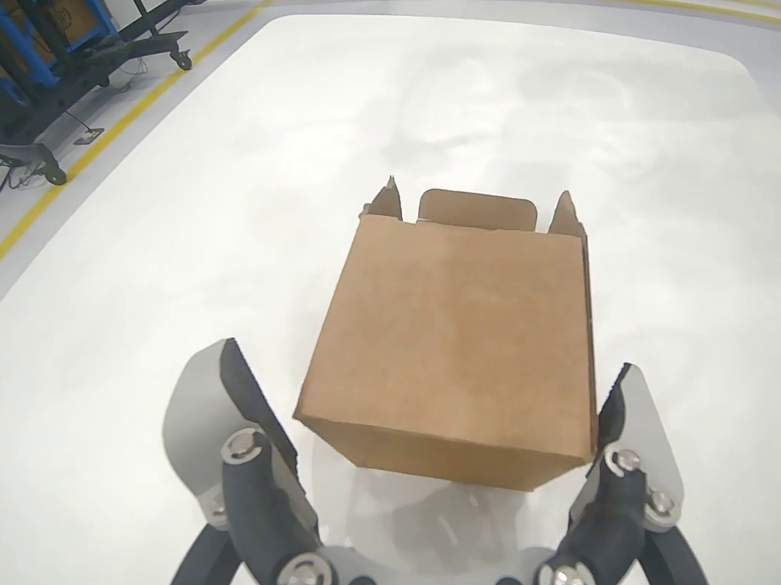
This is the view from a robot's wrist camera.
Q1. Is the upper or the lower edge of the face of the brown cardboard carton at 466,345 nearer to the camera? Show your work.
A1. Normal (right, down, forward): x=-0.17, y=-0.56, z=-0.81
Result: the lower edge

